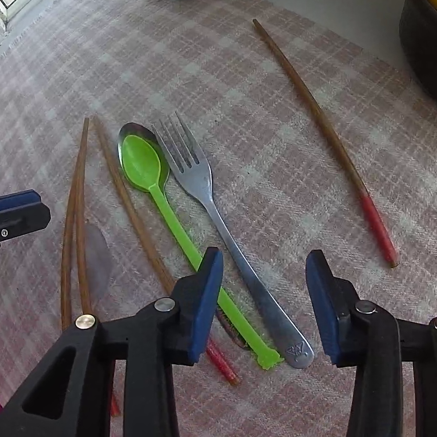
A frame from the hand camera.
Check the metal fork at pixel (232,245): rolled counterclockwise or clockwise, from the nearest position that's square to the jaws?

counterclockwise

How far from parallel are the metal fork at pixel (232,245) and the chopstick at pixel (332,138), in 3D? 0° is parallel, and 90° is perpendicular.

7 degrees

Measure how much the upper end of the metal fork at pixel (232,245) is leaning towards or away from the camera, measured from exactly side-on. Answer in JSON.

{"direction": "away", "degrees": 10}

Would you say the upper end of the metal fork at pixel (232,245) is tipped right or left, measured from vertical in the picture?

left

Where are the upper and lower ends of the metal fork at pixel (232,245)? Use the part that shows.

(166,118) and (306,367)

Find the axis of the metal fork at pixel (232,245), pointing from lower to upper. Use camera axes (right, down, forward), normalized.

x=-0.46, y=-0.85, z=0.24

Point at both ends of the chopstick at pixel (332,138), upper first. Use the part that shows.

(253,19) and (396,266)

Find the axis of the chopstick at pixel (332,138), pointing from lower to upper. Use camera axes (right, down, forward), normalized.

x=-0.35, y=-0.91, z=0.23

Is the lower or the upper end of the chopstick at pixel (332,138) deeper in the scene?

upper

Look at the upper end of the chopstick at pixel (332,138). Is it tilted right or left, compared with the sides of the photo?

left

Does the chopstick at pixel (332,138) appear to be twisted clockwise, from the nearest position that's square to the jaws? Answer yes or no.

no

